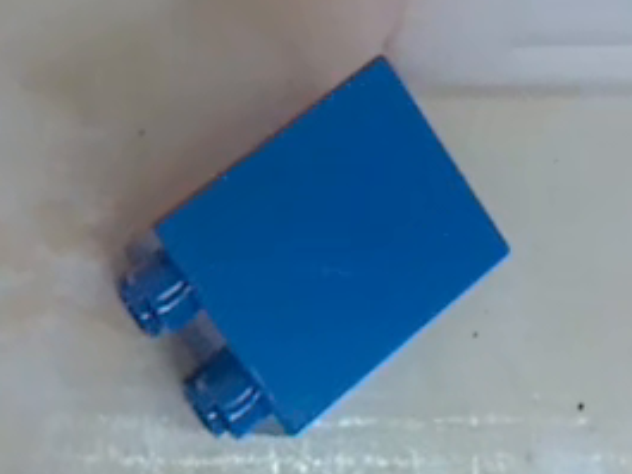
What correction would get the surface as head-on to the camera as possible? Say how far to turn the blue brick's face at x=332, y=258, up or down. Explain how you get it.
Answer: Normal (right, down, forward): [0.23, -0.09, -0.97]
Result: turn it 5 degrees down
